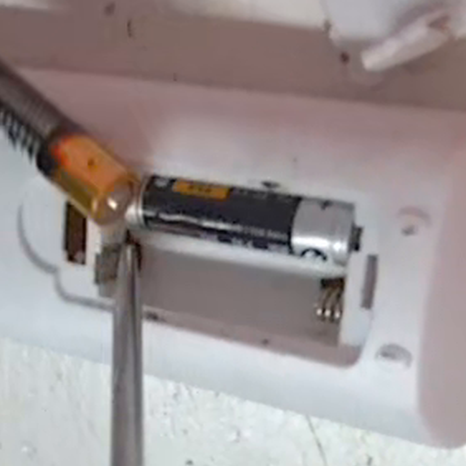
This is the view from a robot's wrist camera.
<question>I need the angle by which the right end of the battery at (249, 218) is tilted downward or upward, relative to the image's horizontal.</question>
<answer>10 degrees downward.</answer>
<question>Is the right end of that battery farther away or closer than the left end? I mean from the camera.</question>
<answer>Closer.</answer>
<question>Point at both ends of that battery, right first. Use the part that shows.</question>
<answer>(359, 238) and (140, 199)</answer>
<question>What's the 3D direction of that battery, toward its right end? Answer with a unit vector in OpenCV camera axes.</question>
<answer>[0.89, 0.16, -0.42]</answer>
